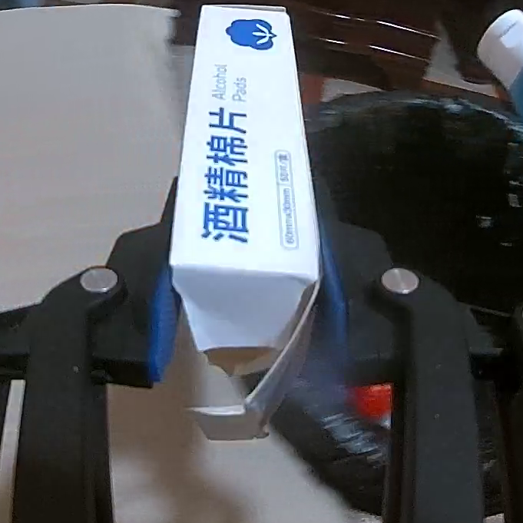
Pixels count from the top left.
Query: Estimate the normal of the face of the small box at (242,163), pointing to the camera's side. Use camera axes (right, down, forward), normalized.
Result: x=0.14, y=-0.50, z=-0.86
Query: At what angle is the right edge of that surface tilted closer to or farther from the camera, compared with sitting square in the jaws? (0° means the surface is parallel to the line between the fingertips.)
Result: farther by 6°
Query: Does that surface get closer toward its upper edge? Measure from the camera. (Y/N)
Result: N
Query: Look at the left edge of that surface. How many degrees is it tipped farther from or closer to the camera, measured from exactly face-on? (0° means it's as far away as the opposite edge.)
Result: closer by 9°
